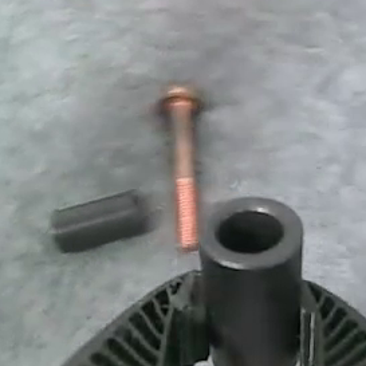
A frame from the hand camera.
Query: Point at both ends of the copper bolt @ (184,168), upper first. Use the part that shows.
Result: (178,86) and (189,250)
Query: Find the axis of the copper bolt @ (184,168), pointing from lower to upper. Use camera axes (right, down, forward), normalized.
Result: (-0.05, -0.90, 0.43)
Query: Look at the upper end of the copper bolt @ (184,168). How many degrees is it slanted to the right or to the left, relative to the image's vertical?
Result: 4 deg left
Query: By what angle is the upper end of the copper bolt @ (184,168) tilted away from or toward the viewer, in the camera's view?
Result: 27 deg away
